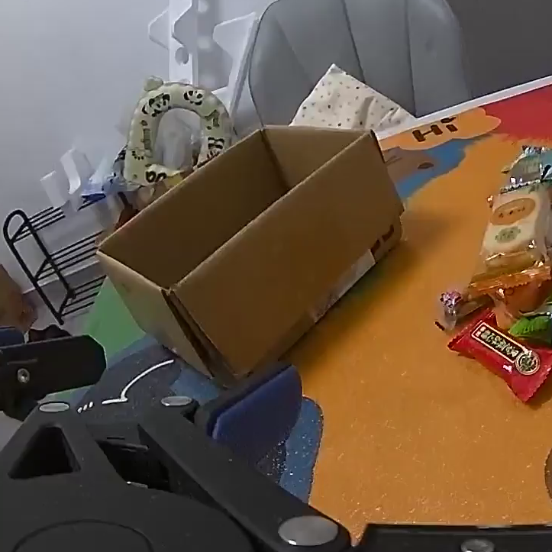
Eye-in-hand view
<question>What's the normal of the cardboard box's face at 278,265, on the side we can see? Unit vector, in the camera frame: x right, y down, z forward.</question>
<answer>(0.56, 0.13, -0.82)</answer>
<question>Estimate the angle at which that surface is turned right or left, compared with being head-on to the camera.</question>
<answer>34° right</answer>
